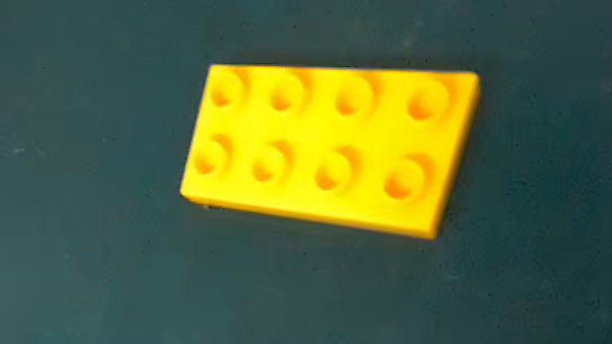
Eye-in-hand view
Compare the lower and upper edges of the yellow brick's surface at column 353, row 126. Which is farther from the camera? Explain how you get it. Normal (right, down, forward): x=-0.23, y=-0.29, z=-0.93
Result: upper
